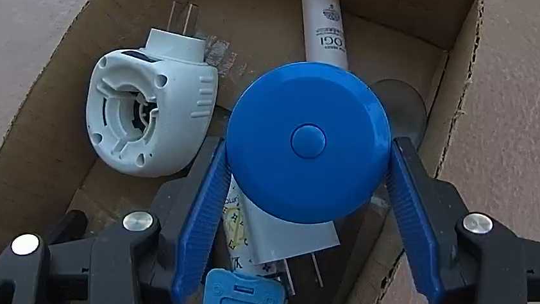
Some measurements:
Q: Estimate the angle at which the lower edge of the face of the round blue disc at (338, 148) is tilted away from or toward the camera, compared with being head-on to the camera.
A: Toward the camera by 1 degree
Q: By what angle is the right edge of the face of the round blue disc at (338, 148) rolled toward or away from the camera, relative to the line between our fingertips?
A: Toward the camera by 1 degree
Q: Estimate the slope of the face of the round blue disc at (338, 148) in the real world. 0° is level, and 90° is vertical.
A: 12 degrees
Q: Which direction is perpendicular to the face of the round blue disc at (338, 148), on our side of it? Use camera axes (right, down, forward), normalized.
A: [-0.10, -0.02, -0.99]
